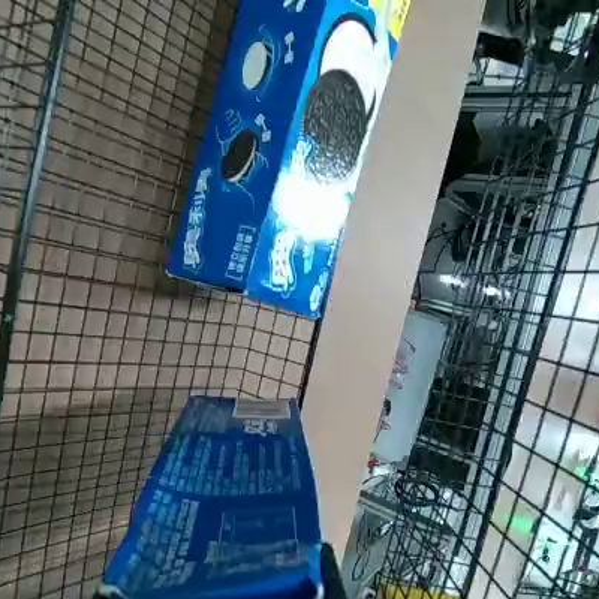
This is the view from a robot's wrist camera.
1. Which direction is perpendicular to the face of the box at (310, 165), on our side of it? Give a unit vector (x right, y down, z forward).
(0.75, 0.19, -0.64)
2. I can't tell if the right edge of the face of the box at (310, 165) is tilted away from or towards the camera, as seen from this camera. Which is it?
away from the camera
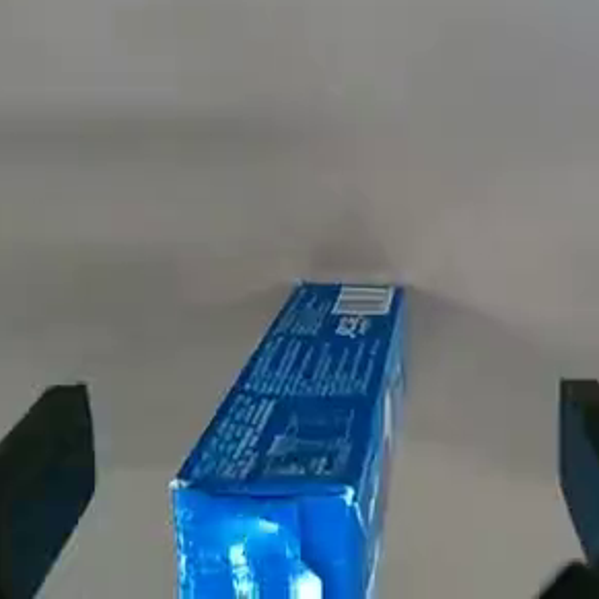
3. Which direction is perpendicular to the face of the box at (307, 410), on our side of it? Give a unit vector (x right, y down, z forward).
(-0.06, -0.94, -0.34)
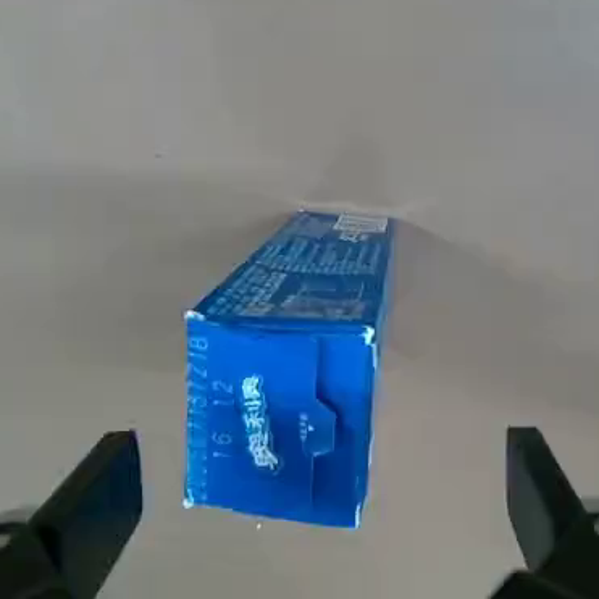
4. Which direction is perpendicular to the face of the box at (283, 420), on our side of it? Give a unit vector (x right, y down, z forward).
(-0.14, 0.29, -0.95)
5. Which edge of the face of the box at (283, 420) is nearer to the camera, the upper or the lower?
the upper edge
